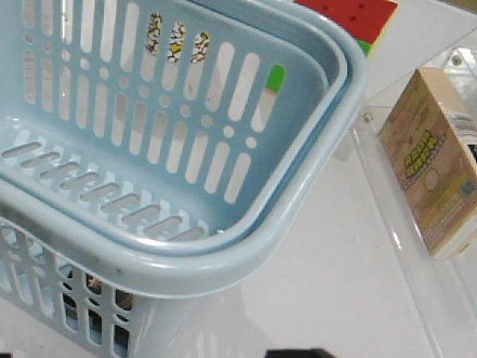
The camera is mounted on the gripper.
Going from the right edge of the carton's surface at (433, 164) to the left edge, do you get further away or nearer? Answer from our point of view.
further away
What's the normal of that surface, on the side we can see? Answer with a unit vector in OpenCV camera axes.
[-0.96, -0.07, -0.28]
